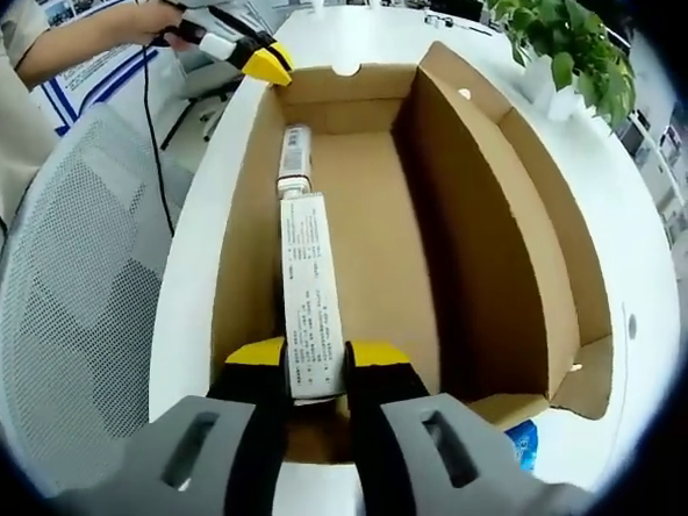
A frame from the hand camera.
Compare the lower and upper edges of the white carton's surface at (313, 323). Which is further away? the upper edge
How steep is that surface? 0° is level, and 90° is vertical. 7 degrees
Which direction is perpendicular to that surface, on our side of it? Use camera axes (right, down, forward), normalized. [0.09, -0.45, -0.89]
